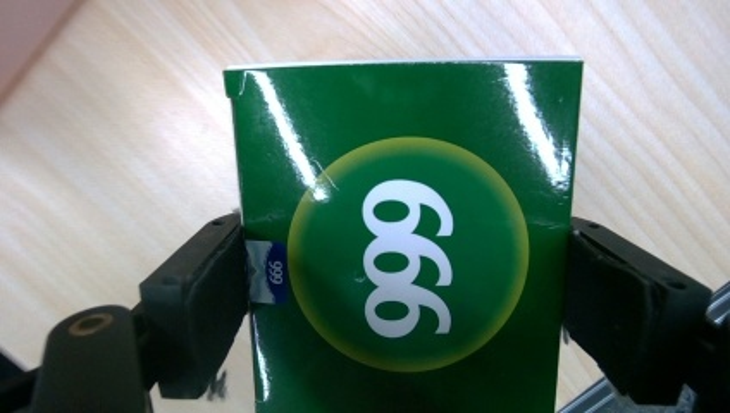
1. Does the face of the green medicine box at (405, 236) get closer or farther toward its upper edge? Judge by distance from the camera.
Closer.
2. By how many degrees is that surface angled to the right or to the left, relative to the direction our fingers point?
Left by 2 deg.
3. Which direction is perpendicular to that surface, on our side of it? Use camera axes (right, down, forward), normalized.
x=-0.03, y=0.20, z=-0.98
